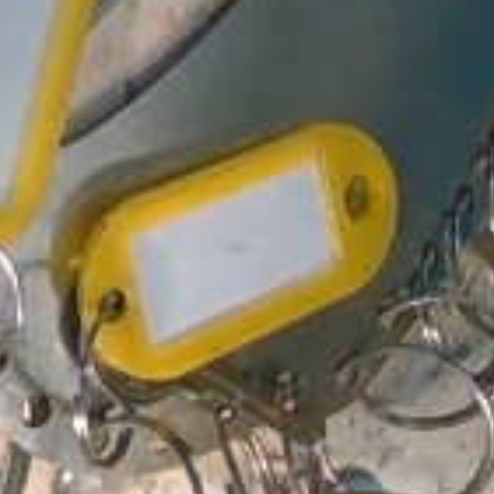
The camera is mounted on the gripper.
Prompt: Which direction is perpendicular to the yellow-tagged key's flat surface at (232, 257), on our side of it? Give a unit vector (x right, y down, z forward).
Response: x=0.63, y=0.11, z=-0.77

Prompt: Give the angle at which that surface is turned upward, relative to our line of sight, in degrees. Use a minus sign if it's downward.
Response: -9

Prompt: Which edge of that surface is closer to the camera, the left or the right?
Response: left

